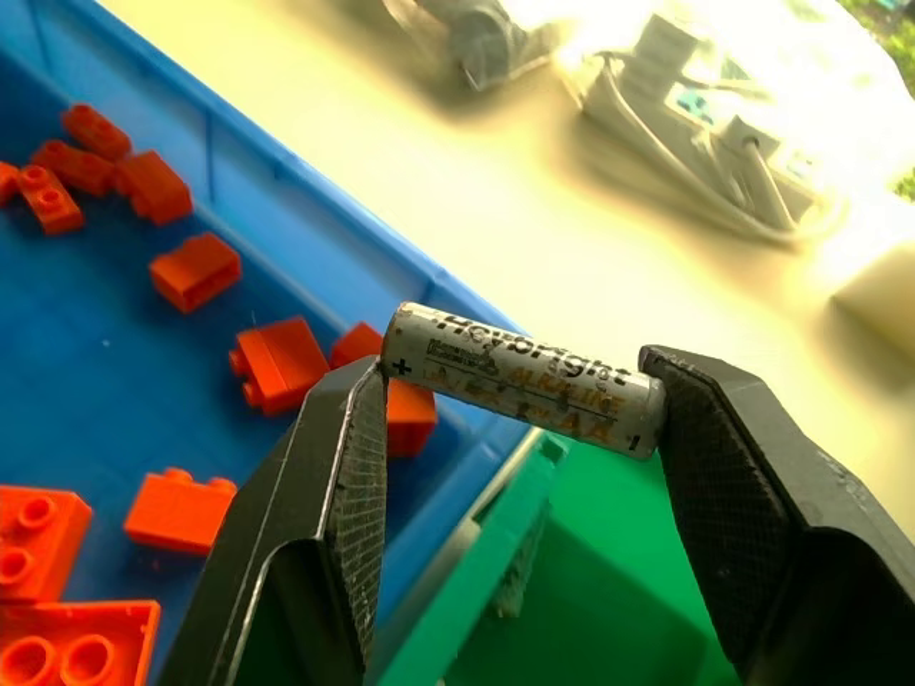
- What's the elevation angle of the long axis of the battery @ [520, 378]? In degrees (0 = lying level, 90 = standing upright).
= 15 degrees
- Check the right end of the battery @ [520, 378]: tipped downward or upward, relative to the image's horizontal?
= Down
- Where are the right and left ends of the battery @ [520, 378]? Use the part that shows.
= [662, 427] and [386, 332]
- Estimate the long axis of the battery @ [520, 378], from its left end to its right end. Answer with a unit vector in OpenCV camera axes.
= [0.92, 0.31, -0.22]
